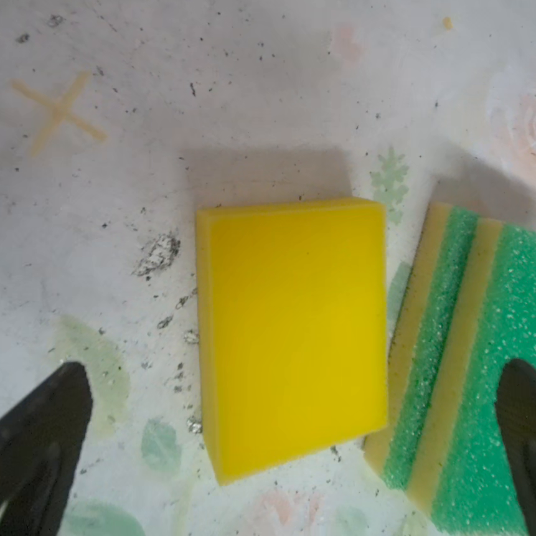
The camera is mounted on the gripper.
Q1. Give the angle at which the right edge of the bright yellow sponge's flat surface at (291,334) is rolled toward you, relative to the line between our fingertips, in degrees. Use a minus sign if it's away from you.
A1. -23

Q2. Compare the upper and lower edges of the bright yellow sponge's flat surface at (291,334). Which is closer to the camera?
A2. upper

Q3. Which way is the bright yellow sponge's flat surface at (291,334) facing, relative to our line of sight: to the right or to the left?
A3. right

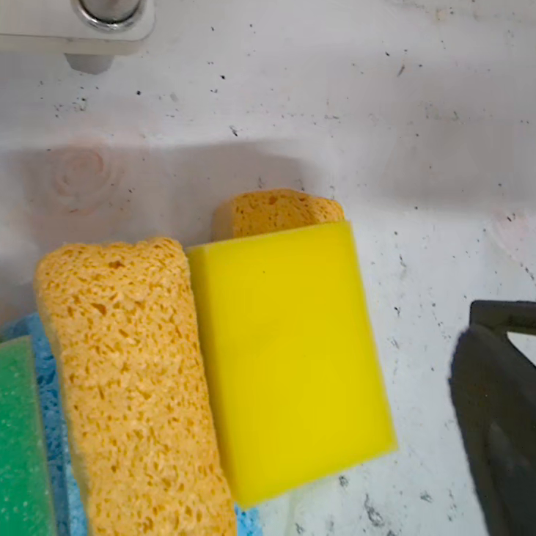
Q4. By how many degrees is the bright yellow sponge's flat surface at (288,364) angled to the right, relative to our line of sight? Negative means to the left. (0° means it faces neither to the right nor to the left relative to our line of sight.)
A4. 28

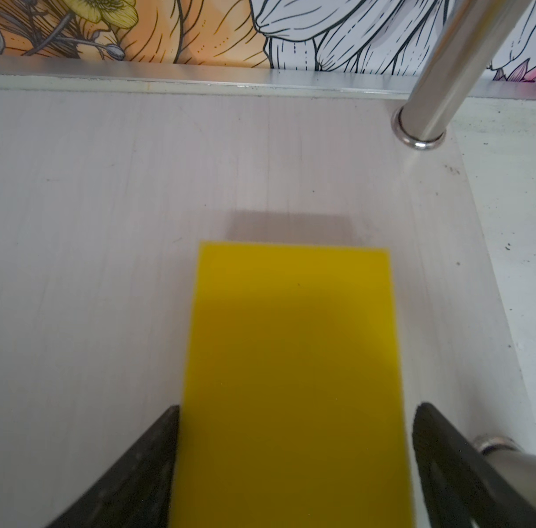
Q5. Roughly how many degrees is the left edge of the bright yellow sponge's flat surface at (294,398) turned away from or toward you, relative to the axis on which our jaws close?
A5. 4 degrees toward

